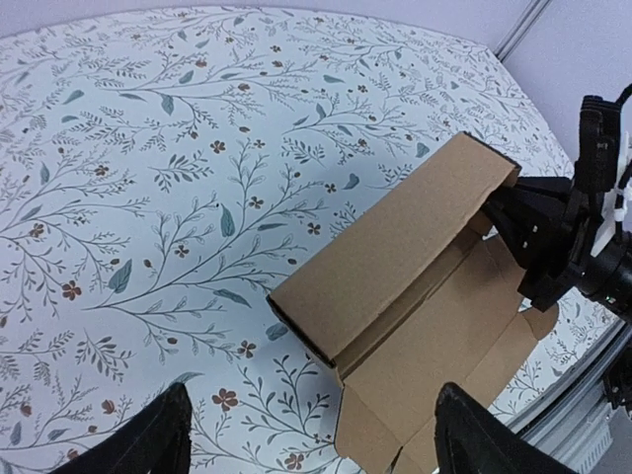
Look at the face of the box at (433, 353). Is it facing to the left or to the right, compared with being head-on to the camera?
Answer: Right
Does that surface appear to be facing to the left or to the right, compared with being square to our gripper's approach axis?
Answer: Right
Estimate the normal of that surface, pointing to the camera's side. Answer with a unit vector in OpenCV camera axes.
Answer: x=0.27, y=-0.11, z=-0.96
